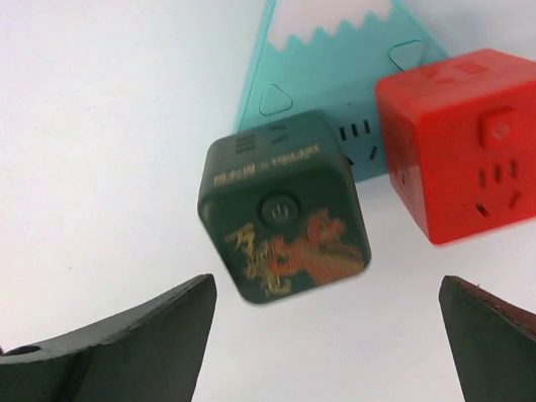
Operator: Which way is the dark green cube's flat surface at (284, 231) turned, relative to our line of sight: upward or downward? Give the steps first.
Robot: Normal (right, down, forward): (-0.04, 0.41, -0.91)
Result: down
